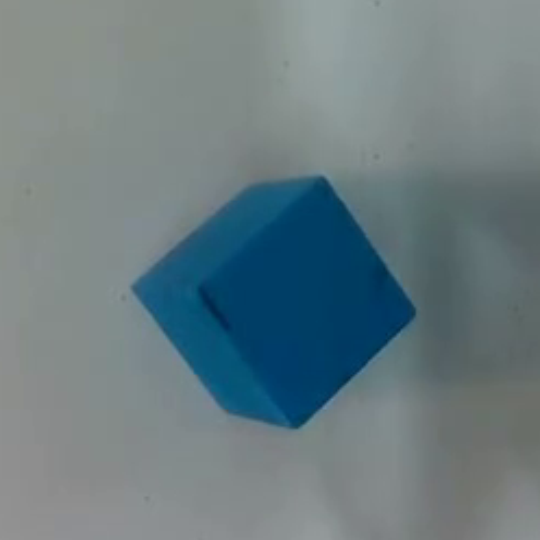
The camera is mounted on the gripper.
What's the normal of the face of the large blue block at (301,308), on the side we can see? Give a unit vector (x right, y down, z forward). (0.41, -0.01, -0.91)
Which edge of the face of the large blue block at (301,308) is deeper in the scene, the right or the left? The right edge
